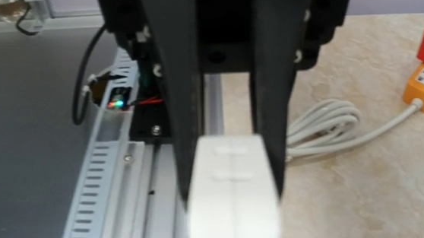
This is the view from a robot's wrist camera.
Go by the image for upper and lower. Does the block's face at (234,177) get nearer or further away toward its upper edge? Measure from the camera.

Further away

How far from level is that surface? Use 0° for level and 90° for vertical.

25°

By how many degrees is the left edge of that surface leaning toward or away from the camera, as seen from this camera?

Toward by 2°

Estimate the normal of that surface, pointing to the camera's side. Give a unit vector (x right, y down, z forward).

(0.00, -0.93, -0.36)

